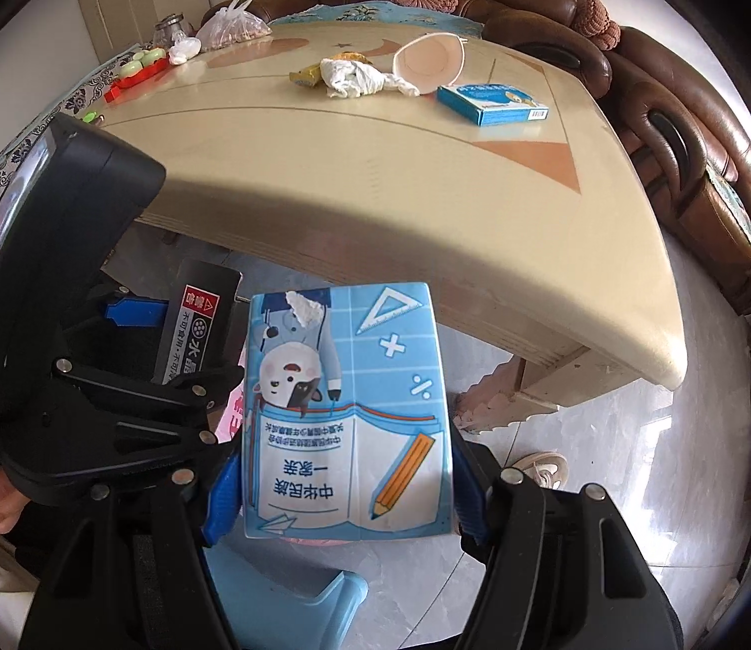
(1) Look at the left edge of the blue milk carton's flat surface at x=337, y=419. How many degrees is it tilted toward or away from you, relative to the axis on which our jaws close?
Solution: Away from me by 5°.
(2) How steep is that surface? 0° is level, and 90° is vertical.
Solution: 2°.
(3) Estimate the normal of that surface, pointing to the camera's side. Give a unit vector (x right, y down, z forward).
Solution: [0.01, -0.41, -0.91]
